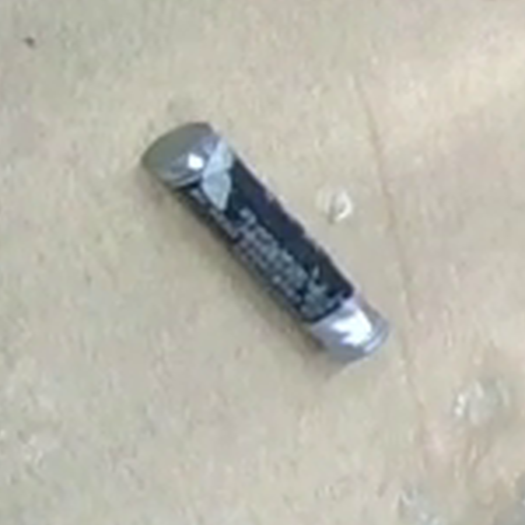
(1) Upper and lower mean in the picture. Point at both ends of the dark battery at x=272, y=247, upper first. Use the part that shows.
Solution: x=169, y=131 and x=368, y=354
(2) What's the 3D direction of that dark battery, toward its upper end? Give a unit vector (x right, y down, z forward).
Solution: x=-0.55, y=-0.72, z=-0.43
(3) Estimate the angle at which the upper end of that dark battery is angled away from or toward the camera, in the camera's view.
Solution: Toward by 26°.
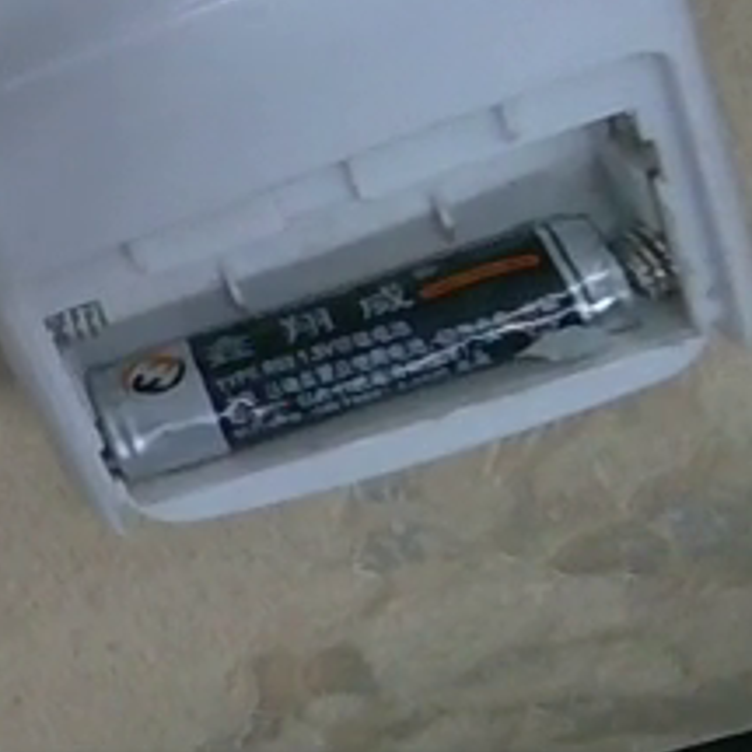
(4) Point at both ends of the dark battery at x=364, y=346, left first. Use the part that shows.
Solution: x=102, y=439 and x=661, y=241
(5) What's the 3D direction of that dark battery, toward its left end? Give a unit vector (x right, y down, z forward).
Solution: x=-0.92, y=0.37, z=-0.06
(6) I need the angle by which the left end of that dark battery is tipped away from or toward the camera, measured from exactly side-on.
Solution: Toward by 4°.
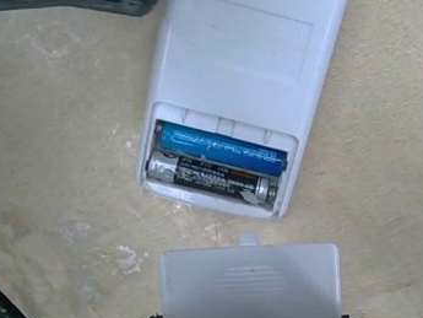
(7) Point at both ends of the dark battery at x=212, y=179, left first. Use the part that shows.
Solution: x=147, y=163 and x=275, y=195
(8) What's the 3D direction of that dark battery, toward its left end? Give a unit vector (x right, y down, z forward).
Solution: x=-0.96, y=-0.23, z=0.15
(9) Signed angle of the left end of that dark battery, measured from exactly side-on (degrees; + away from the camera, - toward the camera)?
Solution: 8
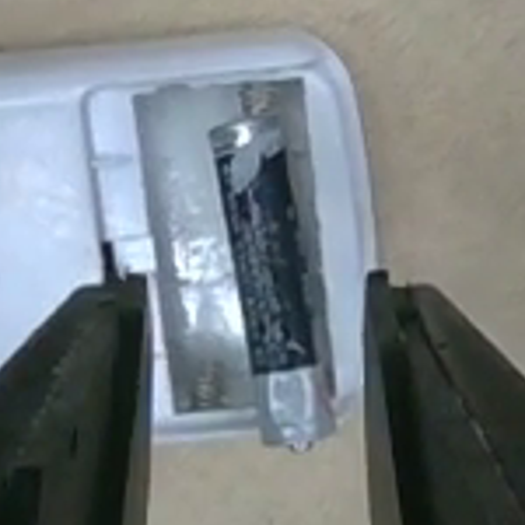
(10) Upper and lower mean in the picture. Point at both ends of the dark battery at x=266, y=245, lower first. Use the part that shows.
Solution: x=288, y=372 and x=244, y=120
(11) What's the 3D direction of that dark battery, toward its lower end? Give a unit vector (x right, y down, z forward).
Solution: x=0.17, y=0.97, z=0.18
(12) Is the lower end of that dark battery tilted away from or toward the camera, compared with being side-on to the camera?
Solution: Away.
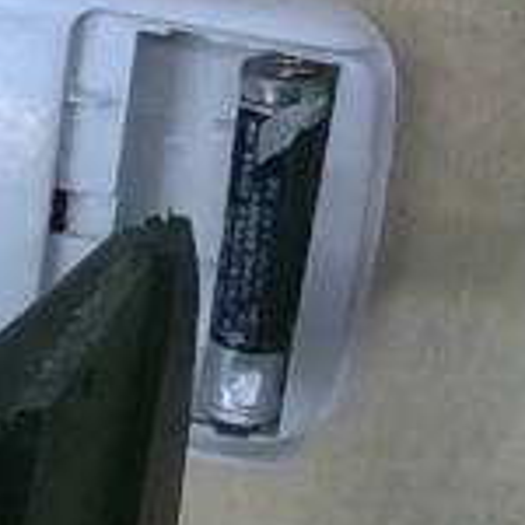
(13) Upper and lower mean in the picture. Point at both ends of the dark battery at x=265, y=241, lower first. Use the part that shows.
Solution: x=236, y=434 and x=294, y=56
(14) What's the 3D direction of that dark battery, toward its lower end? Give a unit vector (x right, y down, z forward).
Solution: x=-0.13, y=0.88, z=0.45
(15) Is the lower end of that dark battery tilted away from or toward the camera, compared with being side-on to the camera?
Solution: Away.
